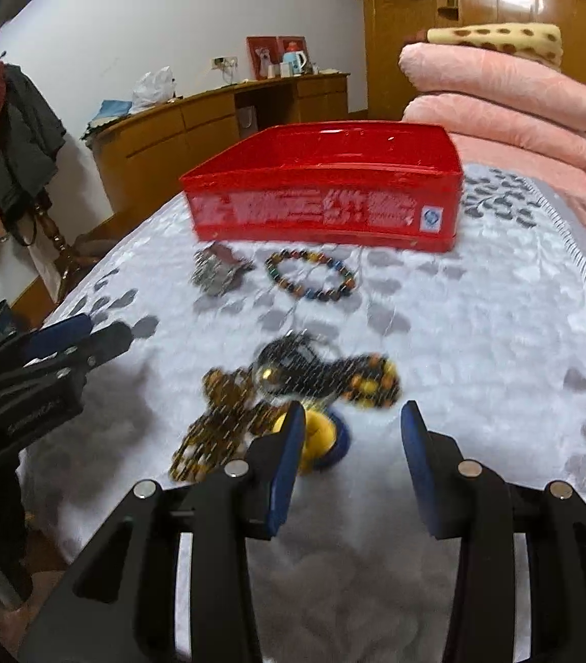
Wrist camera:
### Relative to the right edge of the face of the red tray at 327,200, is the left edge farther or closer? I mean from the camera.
Farther.

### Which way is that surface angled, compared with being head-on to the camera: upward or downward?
Down.

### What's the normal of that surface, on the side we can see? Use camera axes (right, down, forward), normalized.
(-0.31, 0.72, -0.62)

